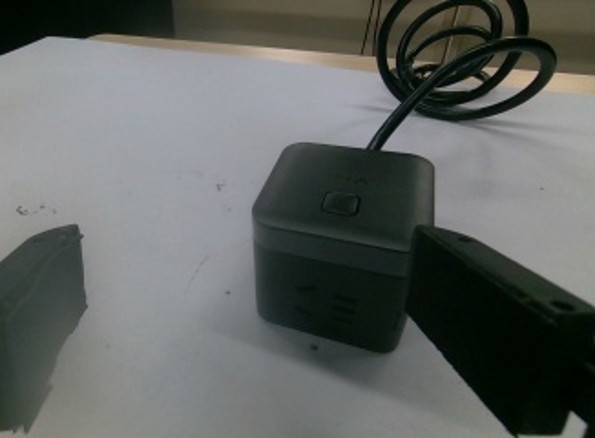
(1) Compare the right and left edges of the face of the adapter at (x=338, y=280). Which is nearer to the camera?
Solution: The right edge
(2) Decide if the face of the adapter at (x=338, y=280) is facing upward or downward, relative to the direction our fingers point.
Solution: Downward
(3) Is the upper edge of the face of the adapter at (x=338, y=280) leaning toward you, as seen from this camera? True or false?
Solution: True
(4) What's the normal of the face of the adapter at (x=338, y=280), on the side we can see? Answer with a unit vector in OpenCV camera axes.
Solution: [-0.24, 0.60, -0.76]
